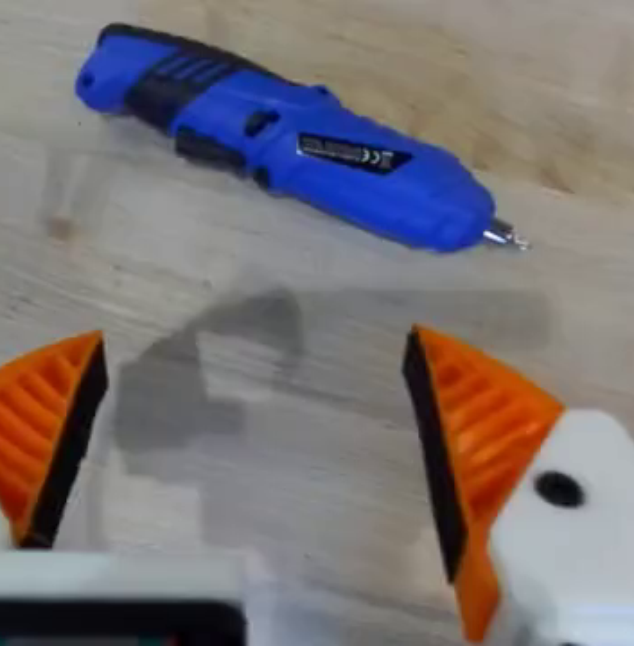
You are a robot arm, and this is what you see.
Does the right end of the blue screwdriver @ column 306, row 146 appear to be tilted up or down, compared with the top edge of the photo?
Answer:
down
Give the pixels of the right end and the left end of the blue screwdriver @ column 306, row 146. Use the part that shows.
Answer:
column 525, row 244 and column 86, row 48
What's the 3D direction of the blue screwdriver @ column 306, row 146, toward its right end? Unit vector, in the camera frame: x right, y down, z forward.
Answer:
[0.90, 0.43, 0.01]
